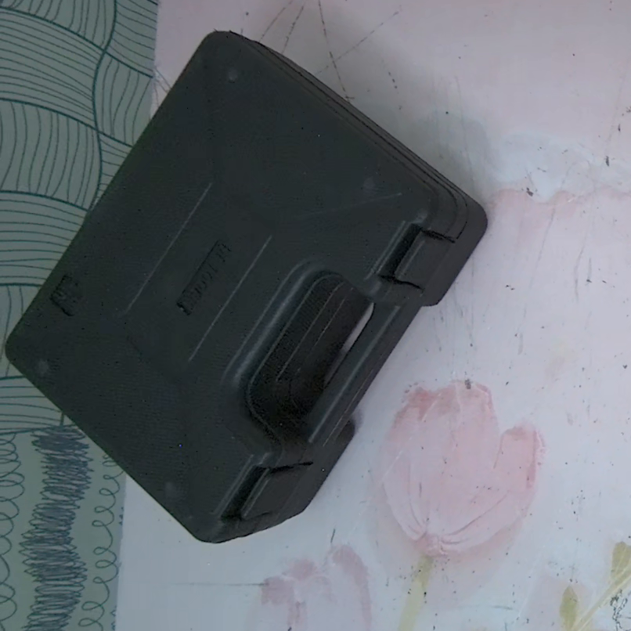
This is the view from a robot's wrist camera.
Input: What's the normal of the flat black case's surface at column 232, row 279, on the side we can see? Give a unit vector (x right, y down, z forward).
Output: [-0.68, -0.03, -0.73]
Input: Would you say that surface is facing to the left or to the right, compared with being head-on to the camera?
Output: To the left.
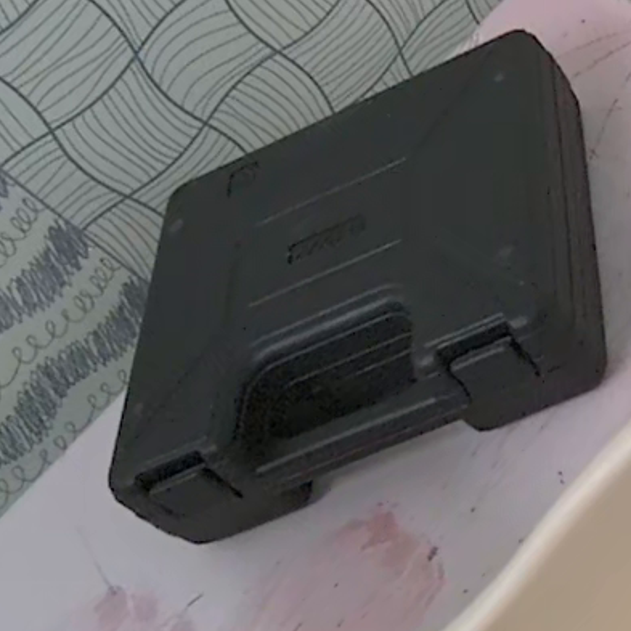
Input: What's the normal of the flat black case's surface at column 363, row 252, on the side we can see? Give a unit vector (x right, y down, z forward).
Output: [-0.61, -0.51, -0.61]
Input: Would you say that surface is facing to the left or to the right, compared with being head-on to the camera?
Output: To the left.
